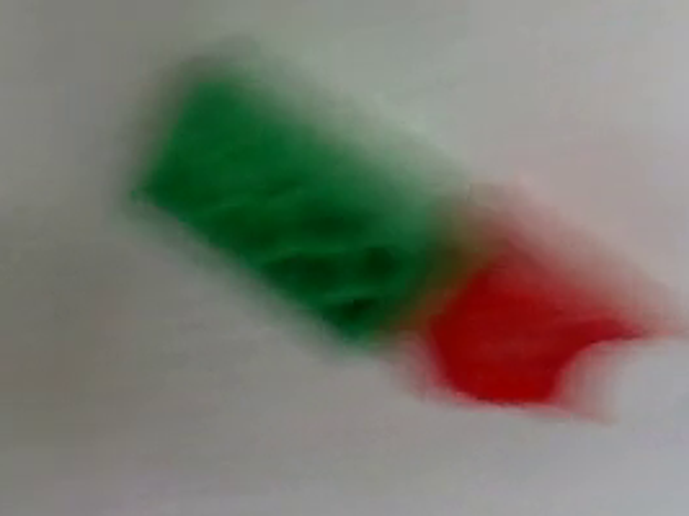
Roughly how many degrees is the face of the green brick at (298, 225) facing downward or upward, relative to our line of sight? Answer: 19° downward
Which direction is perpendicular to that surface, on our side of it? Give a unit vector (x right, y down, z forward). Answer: [-0.07, 0.34, -0.94]
